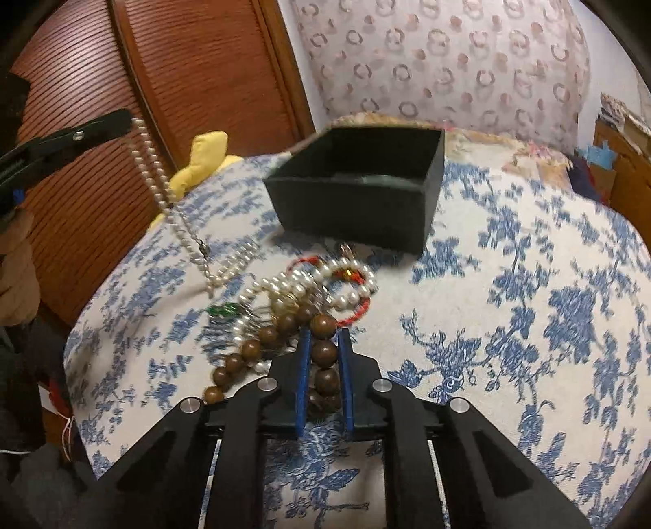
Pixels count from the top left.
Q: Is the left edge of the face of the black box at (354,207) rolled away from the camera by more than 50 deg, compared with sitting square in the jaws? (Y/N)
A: N
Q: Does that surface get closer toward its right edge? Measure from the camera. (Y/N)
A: Y
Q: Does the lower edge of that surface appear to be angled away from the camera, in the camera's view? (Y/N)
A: Y
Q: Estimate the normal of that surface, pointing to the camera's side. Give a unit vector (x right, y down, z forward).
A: [-0.46, 0.72, -0.52]
